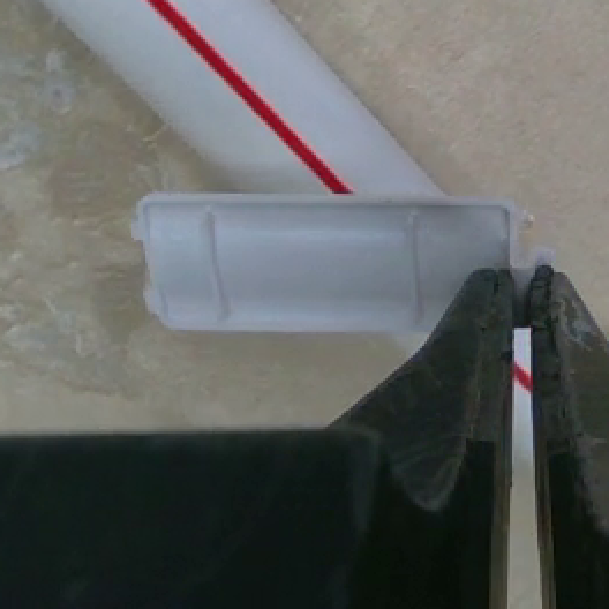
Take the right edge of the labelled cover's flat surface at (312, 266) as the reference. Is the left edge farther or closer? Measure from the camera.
farther
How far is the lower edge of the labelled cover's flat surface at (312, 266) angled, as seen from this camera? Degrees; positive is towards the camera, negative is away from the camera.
-24
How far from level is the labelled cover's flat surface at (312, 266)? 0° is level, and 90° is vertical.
22°
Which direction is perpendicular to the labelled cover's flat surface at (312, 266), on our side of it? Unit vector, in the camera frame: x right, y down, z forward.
(-0.19, 0.44, -0.88)
